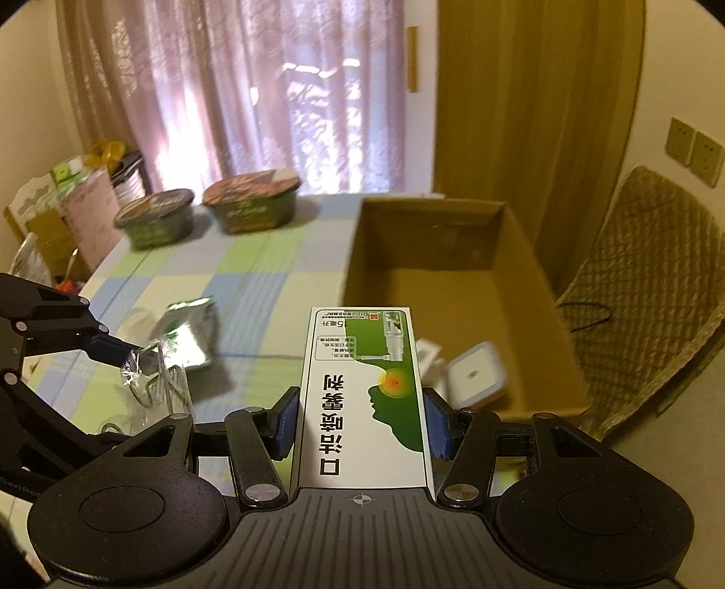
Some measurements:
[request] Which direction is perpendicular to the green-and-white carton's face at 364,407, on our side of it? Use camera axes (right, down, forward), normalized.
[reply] [0.04, -0.79, -0.62]
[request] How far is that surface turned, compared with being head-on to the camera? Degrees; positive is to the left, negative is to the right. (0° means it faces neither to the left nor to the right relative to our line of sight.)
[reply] -3
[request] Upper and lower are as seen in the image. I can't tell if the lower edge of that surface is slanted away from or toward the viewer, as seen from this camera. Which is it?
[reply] toward the viewer
